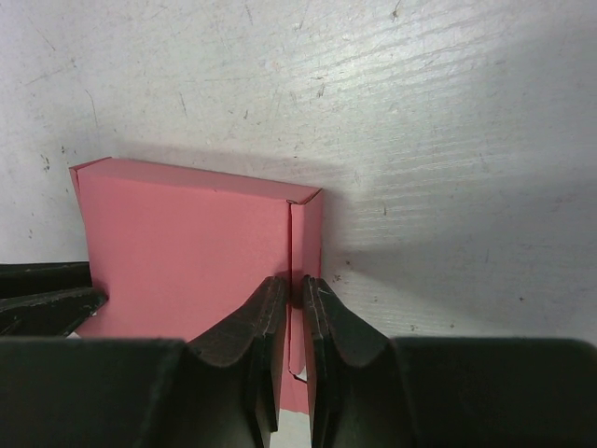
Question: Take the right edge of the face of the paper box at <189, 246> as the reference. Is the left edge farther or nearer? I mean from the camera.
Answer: Farther.

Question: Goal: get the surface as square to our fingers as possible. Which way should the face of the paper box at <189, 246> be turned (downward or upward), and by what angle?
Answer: Turn it downward by 31°.

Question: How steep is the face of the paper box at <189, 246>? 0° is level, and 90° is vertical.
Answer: 5°.

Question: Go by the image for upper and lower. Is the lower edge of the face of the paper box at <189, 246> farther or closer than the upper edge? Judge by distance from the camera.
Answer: Farther.

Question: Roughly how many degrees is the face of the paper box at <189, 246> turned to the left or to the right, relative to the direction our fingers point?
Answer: To the left by 27°.

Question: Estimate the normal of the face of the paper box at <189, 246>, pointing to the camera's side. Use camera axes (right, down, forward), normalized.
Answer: (-0.39, 0.30, -0.87)

